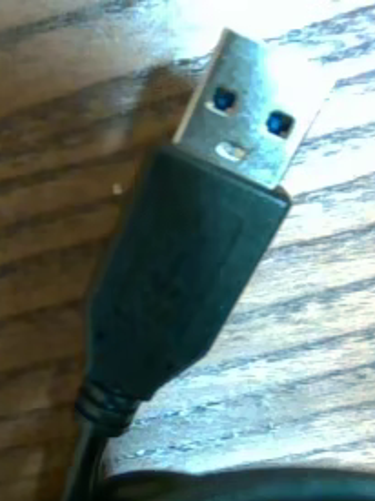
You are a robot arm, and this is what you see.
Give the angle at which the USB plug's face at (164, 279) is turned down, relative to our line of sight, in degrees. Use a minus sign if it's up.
15
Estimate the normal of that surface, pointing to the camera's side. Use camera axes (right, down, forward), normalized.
[0.01, 0.22, -0.98]
